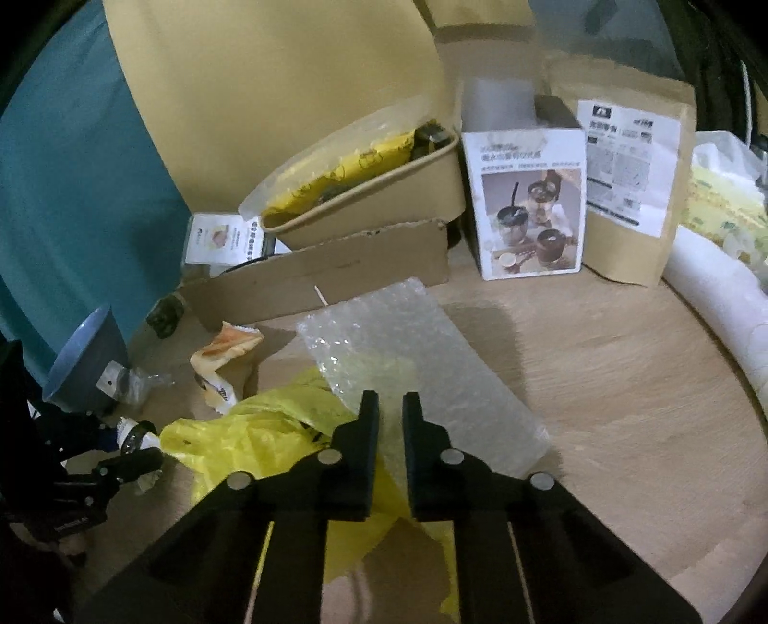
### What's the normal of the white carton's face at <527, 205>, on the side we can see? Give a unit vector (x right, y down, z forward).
x=-0.15, y=0.68, z=-0.72

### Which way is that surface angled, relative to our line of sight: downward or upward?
Down.

